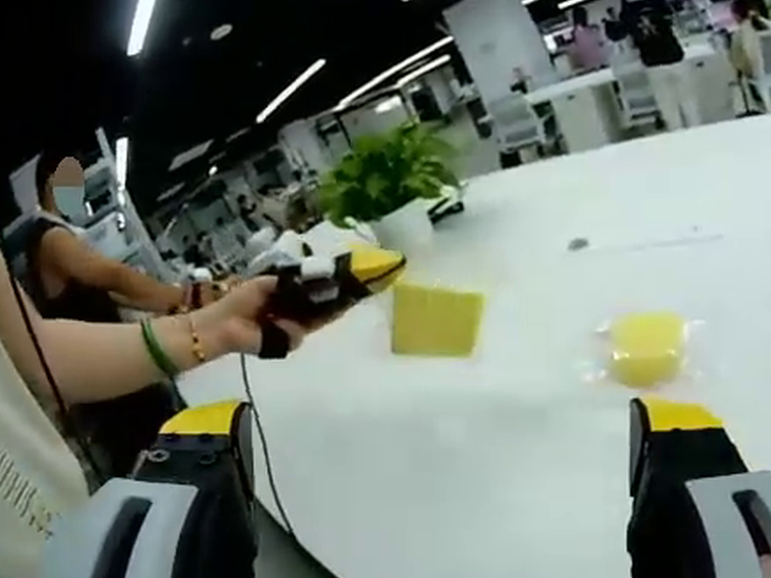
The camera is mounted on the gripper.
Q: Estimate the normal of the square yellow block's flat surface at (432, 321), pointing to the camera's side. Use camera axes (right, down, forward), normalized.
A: x=-0.12, y=0.17, z=-0.98
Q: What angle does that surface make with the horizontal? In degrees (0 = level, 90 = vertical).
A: 74°.
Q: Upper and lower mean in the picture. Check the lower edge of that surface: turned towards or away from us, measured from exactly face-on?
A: Away from us.
